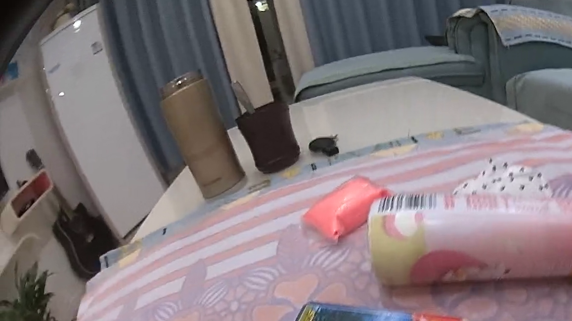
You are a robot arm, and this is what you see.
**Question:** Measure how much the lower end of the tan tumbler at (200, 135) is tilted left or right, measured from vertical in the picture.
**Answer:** 23° right

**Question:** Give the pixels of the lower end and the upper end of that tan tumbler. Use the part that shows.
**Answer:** (227, 193) and (178, 77)

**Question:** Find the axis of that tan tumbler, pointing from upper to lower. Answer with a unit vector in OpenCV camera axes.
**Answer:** (0.34, 0.89, 0.30)

